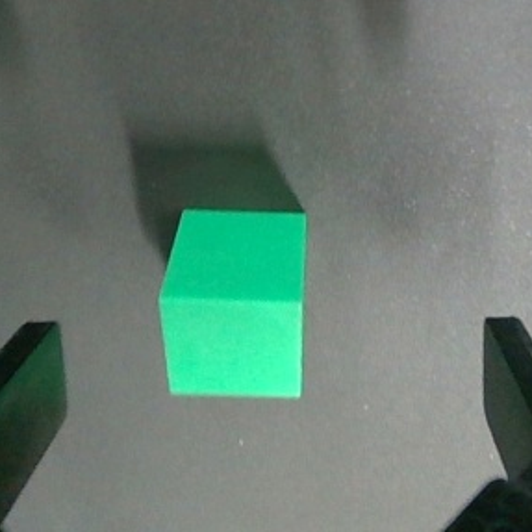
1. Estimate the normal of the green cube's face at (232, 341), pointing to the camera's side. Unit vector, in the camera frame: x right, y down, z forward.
(-0.07, 0.61, -0.79)
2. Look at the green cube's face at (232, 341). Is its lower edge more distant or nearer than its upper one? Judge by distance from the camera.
More distant.
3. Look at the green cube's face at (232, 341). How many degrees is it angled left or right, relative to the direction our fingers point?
1 degree left.
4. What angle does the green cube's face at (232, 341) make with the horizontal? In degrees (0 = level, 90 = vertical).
5 degrees.
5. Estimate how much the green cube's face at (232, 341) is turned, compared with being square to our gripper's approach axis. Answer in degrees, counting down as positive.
19
